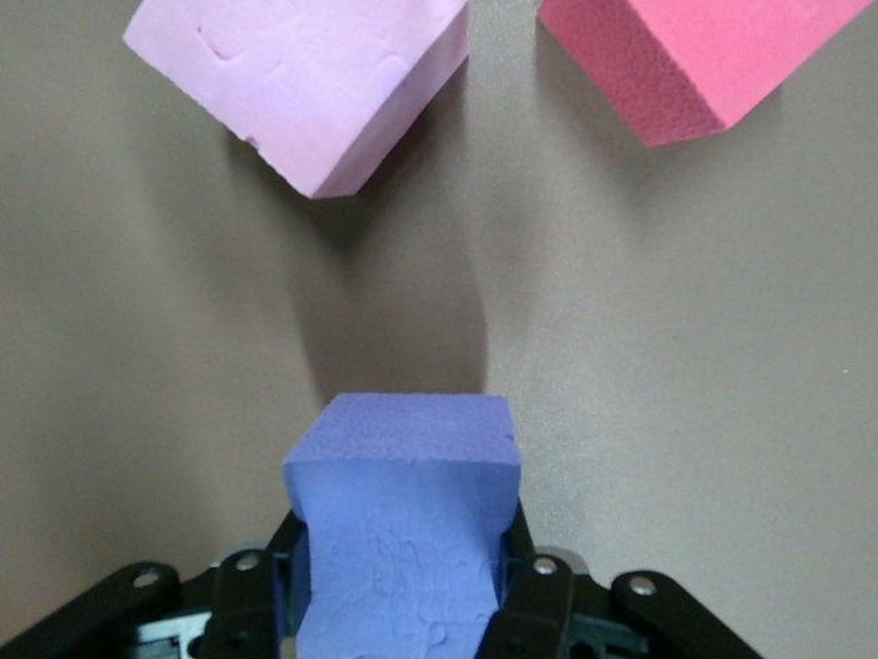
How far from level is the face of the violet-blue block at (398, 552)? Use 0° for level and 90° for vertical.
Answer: 5°.
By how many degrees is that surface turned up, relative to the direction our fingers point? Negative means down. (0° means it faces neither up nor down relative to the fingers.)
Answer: -6
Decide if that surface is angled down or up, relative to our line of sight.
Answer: Down.
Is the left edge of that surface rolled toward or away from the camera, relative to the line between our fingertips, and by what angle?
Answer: Away by 2°.
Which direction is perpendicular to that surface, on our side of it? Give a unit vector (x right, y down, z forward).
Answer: (-0.04, 0.18, -0.98)
